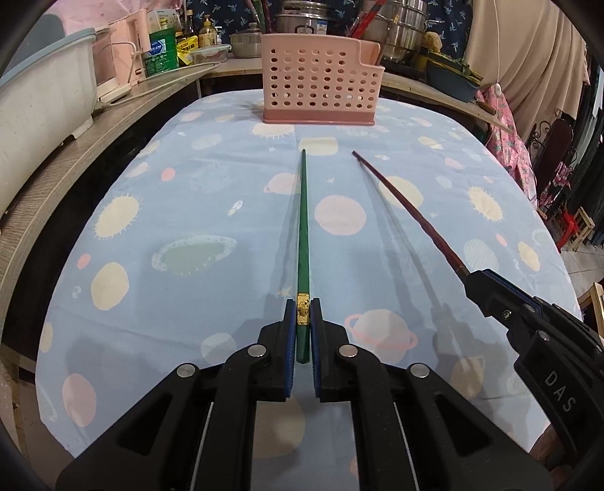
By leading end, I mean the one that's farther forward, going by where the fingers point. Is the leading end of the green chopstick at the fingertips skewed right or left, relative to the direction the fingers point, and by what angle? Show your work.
Ends: upper 303,149; lower 303,363
Axis, lower to upper (right, down, forward): x=0.01, y=-0.70, z=0.71
Fingers: x=-0.01, y=-0.27, z=0.96
Result: 0°
